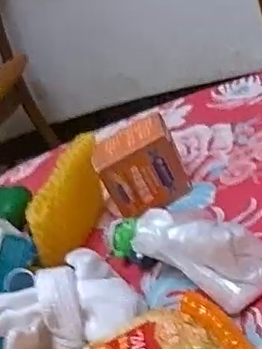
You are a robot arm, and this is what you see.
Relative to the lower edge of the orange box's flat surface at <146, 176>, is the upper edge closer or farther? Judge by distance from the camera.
closer

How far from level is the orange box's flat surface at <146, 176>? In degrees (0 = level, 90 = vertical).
89°

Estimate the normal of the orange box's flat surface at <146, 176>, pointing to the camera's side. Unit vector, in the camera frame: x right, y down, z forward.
x=0.06, y=0.40, z=-0.91

